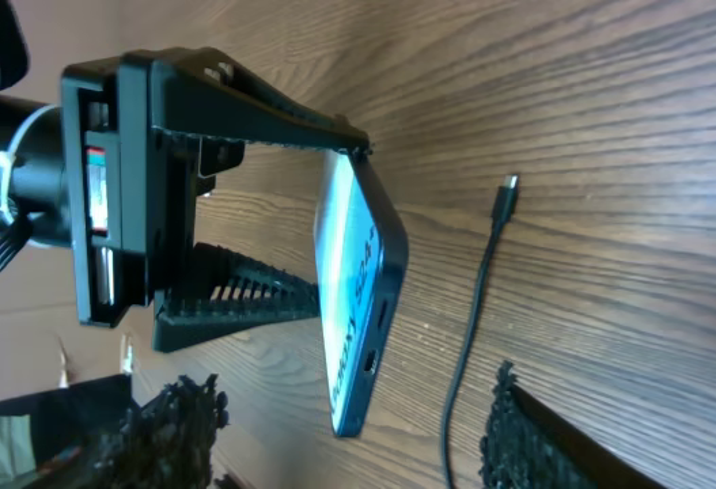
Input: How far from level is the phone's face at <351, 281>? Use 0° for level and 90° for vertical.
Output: 33°
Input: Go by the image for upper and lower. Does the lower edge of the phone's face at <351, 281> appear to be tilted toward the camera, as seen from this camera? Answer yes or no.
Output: yes
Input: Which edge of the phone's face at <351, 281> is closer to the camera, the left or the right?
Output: the right edge
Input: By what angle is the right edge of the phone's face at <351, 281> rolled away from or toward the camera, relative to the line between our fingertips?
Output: toward the camera by 76°
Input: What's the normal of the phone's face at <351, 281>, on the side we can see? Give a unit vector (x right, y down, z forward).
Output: [-0.97, -0.11, -0.21]
